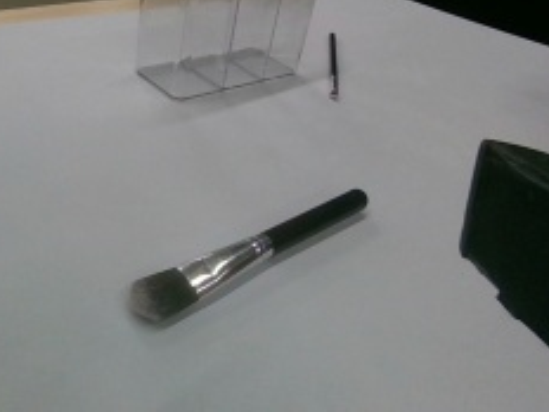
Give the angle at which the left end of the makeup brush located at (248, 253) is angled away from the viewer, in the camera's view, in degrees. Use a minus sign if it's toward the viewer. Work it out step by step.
Ends: left (132, 311); right (365, 194)
Axis, right to left (right, down, forward): [-0.70, 0.33, -0.63]
Result: -37
